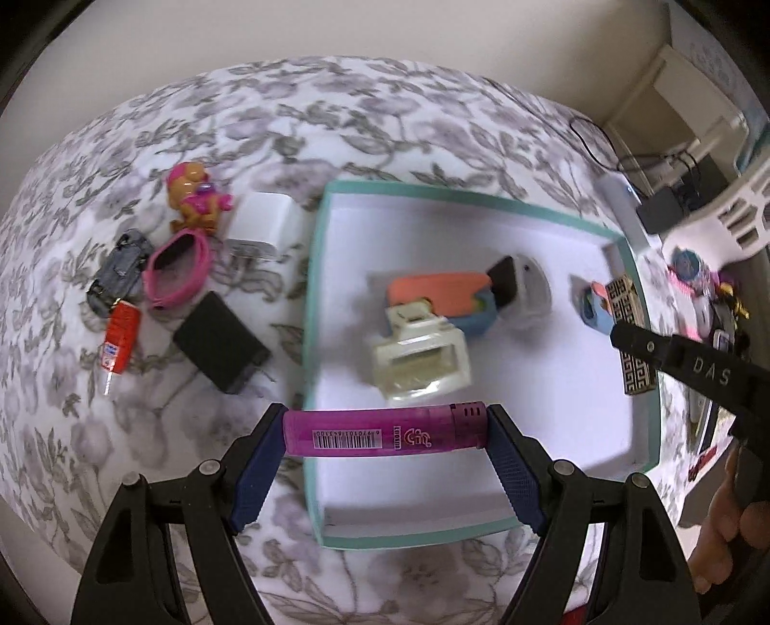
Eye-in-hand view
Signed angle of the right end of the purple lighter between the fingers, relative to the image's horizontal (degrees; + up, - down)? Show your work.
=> Ends: right x=488, y=424; left x=281, y=434
Result: 3
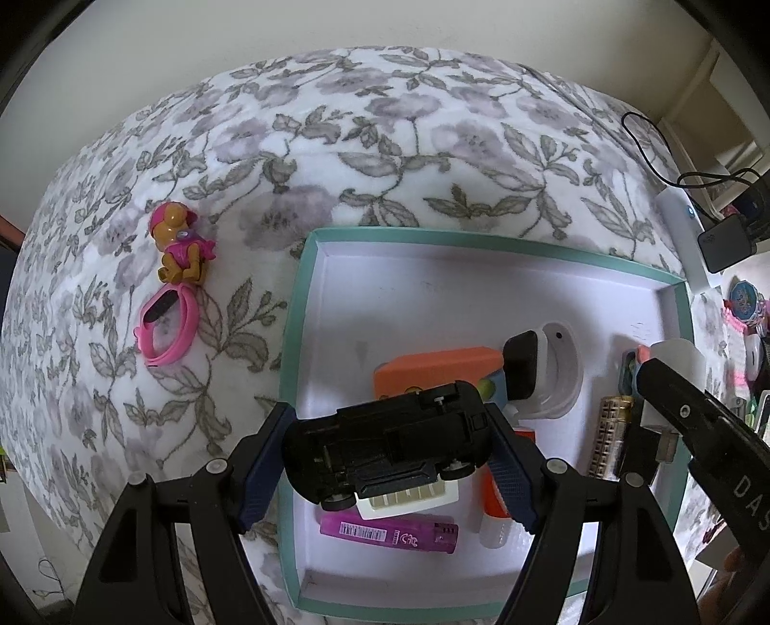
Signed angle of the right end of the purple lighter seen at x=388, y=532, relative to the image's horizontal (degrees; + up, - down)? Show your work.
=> Ends: right x=457, y=537; left x=320, y=521
Result: -7
